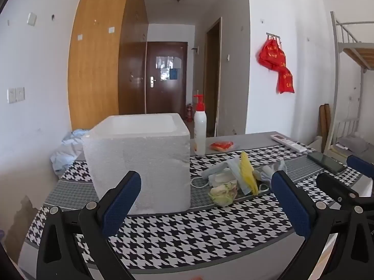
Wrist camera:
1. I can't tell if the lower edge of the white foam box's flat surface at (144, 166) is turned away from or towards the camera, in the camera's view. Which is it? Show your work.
Normal (right, down, forward): [0.20, 0.35, -0.92]
Result: away
